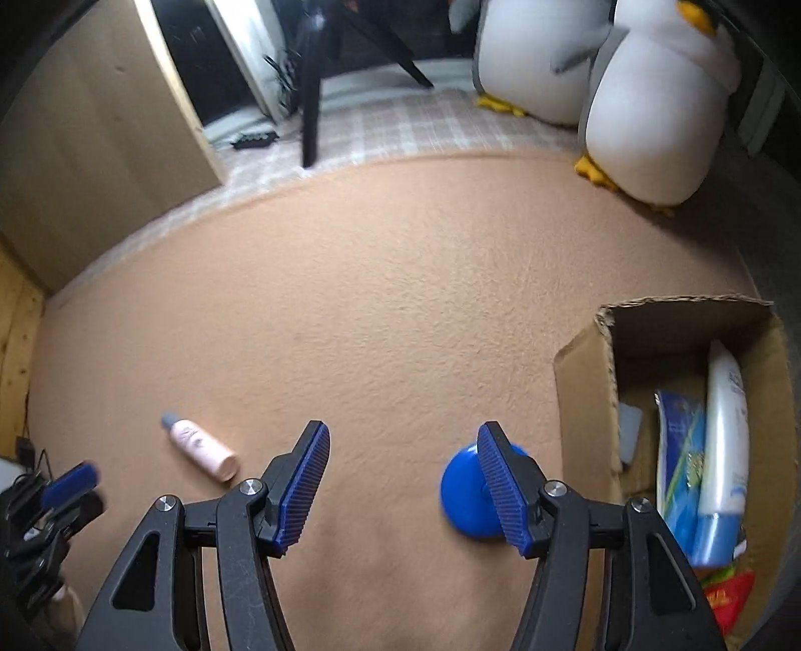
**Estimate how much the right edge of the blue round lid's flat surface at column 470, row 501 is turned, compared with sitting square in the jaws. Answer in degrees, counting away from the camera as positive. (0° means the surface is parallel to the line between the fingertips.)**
-12

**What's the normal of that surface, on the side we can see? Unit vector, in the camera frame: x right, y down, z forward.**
(-0.21, -0.37, -0.90)

